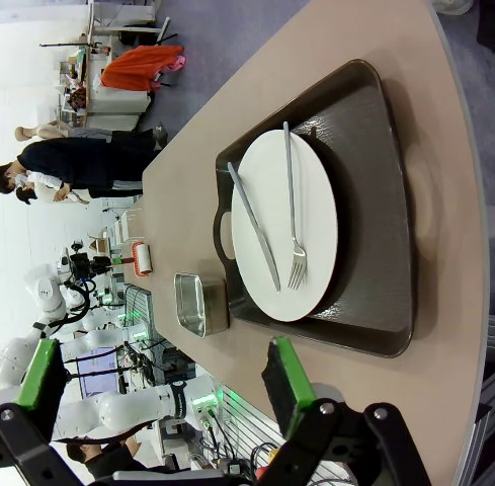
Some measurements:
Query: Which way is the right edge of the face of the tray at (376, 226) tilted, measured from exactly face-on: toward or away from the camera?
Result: Toward.
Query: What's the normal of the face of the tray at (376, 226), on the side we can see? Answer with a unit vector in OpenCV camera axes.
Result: (-0.83, 0.07, -0.55)
